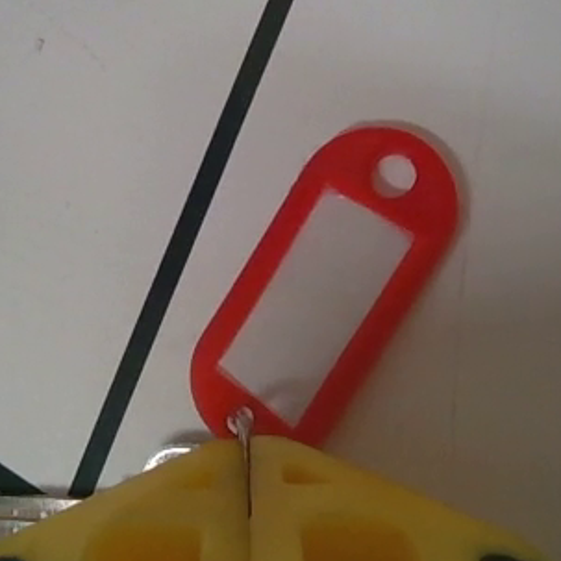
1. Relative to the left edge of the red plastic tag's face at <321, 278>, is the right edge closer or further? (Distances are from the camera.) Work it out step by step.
Normal (right, down, forward): (-0.31, -0.04, -0.95)
Result: closer
